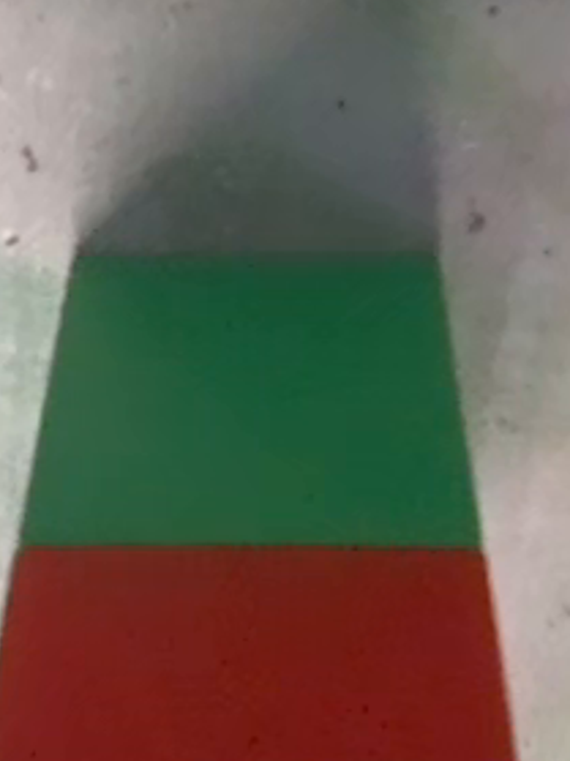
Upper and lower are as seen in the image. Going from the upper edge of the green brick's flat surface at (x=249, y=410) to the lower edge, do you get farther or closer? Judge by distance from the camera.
closer

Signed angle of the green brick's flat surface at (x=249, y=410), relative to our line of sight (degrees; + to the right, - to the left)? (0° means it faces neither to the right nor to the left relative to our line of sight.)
2

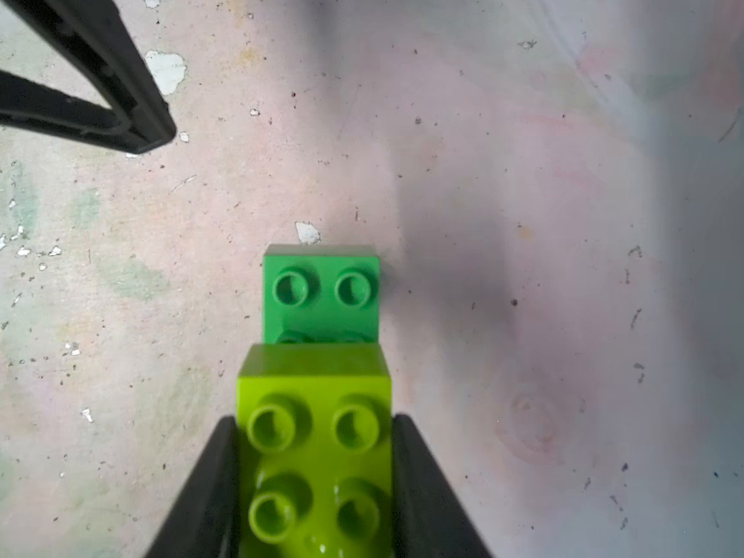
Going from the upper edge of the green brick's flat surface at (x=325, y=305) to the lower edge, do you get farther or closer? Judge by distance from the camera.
farther

